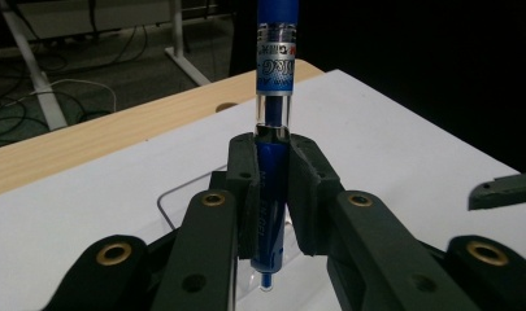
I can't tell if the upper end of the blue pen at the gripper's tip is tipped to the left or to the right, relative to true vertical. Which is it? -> to the left
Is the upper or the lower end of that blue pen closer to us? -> the upper end
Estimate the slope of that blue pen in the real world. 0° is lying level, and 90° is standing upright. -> 52 degrees
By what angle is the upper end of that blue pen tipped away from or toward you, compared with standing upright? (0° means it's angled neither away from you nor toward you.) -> away from me by 36 degrees
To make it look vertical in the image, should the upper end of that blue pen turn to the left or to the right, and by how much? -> turn it to the left by 2 degrees
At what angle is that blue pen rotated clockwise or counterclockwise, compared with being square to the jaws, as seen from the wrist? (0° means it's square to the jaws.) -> clockwise by 1 degree
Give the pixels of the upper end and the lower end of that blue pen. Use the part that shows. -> column 277, row 0 and column 269, row 291
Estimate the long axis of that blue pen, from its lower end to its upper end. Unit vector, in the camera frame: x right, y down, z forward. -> (0.02, -0.99, -0.15)
